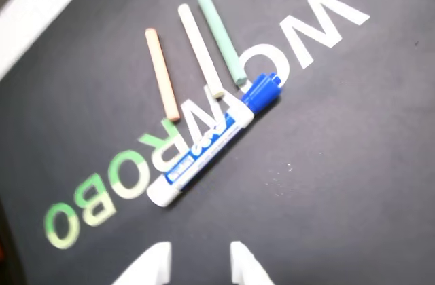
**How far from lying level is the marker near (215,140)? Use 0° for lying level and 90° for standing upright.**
3 degrees

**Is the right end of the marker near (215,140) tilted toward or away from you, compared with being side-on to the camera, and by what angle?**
7 degrees toward me

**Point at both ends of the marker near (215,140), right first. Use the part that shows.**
(279,78) and (152,200)

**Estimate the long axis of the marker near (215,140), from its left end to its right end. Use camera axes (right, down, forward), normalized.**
(0.72, -0.69, -0.11)

